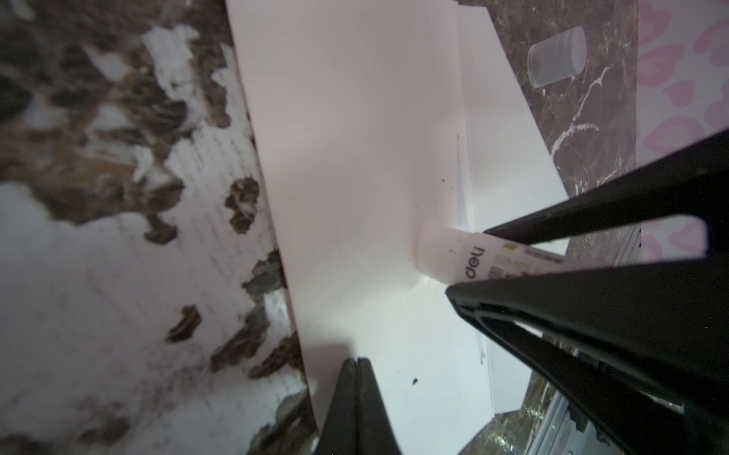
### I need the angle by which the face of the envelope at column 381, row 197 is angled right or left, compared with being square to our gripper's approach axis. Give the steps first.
Normal (right, down, forward): x=0.60, y=0.07, z=-0.79
Fingers: x=-0.05, y=-0.45, z=0.89
Result: 36 degrees right.

